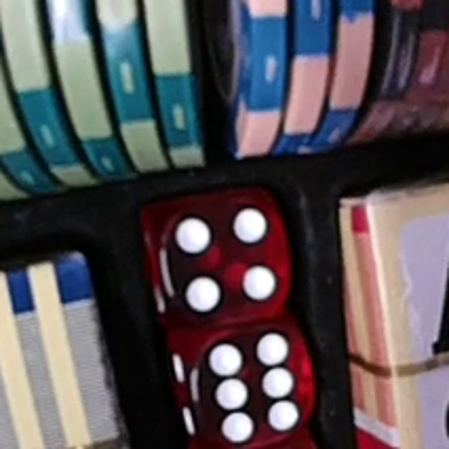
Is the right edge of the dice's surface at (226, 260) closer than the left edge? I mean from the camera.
no

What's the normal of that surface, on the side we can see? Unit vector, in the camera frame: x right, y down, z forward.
[0.20, 0.05, -0.98]

